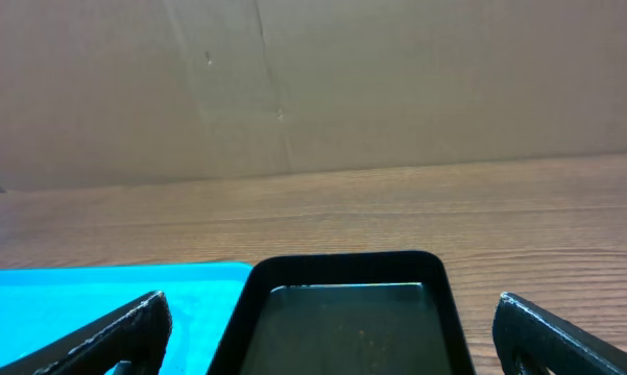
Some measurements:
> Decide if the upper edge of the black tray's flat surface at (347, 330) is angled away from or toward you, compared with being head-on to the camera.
Away from me.
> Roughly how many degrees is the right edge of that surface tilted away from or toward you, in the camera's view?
Toward me by 7°.
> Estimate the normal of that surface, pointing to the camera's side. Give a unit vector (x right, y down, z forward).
x=-0.14, y=-0.88, z=-0.44
